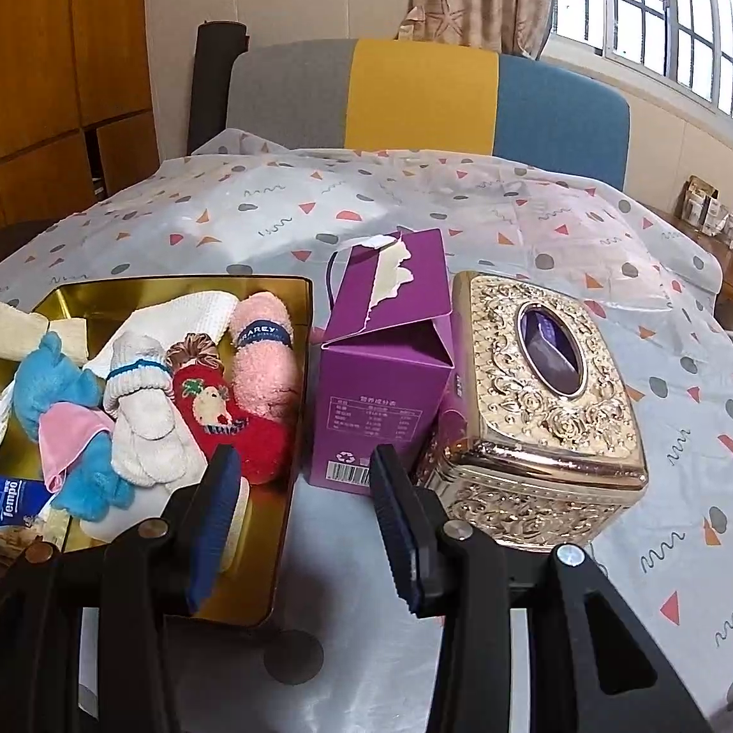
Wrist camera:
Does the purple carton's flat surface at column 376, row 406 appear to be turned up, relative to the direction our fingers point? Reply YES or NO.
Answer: NO
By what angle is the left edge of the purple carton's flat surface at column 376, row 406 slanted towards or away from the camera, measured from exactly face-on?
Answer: 4 degrees away from the camera
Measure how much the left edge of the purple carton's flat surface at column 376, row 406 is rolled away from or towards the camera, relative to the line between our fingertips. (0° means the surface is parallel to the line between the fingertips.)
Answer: 11 degrees away from the camera
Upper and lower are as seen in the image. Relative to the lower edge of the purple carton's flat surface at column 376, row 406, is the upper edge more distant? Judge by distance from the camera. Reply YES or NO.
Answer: NO
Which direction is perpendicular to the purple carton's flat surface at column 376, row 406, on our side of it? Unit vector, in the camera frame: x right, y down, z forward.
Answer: (-0.07, 0.65, -0.75)
